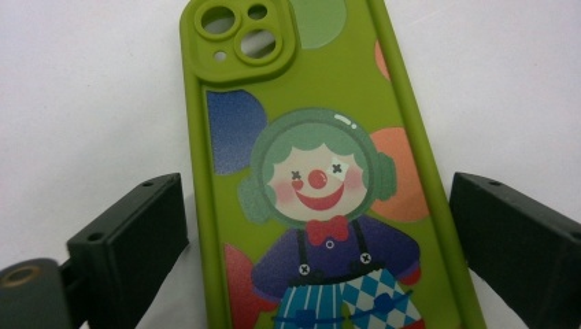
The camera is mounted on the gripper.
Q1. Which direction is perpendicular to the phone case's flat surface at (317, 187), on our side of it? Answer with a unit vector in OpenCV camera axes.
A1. x=-0.03, y=-0.23, z=-0.97

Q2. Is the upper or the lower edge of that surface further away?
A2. upper

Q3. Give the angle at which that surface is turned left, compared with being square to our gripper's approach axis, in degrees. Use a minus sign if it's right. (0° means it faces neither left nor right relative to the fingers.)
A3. 2

